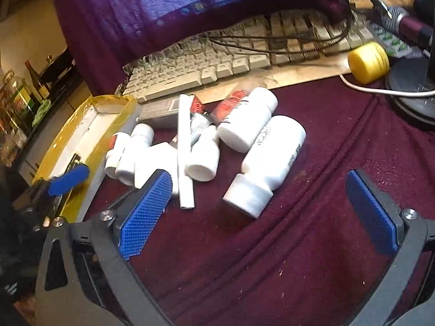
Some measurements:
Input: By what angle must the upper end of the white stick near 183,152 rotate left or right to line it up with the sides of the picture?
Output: 0°
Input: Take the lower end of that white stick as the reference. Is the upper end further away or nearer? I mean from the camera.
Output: Further away
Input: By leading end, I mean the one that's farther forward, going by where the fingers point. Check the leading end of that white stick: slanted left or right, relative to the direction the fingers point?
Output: Left
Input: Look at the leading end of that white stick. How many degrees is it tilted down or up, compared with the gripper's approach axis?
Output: 37° up
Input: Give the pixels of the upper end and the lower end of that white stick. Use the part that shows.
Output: 185,94 and 185,209
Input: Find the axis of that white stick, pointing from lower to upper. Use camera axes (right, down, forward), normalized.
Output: x=-0.08, y=-0.91, z=0.41
